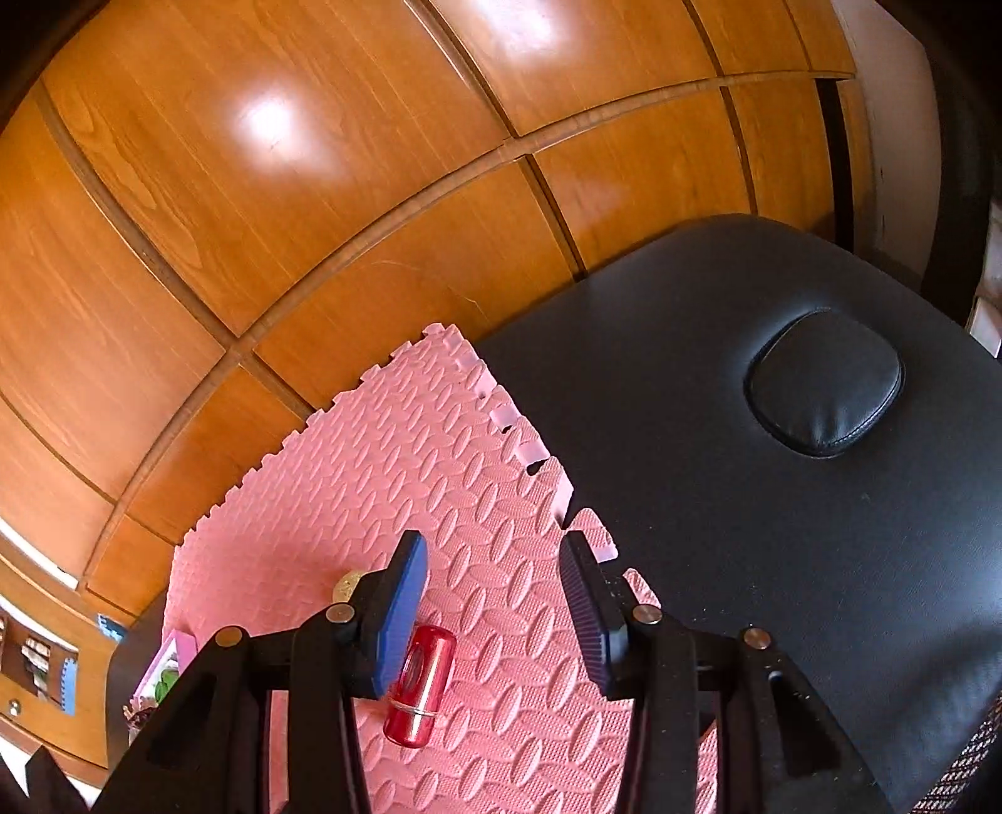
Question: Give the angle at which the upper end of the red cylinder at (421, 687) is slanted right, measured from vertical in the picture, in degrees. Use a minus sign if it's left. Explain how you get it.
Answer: Ends: upper (440, 626); lower (403, 747)
Result: 17

